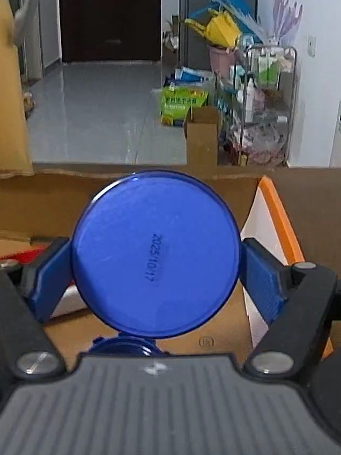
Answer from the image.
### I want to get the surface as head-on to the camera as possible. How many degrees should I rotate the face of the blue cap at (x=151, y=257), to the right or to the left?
Turn it to the right by 4 degrees

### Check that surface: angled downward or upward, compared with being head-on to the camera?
Upward

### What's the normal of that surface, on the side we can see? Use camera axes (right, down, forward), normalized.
x=-0.02, y=-0.22, z=-0.97

